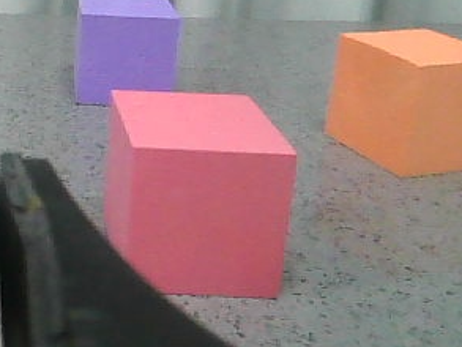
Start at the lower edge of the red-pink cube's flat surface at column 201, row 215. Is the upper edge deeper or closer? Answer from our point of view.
Closer
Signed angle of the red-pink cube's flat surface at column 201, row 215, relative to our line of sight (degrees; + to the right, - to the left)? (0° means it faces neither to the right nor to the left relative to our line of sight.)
13
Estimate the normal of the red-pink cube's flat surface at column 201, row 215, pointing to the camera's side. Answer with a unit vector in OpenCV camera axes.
x=0.23, y=0.44, z=-0.87
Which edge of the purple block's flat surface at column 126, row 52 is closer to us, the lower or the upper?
The upper edge
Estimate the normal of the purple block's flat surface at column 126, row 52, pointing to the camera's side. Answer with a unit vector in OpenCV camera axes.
x=0.21, y=0.44, z=-0.87
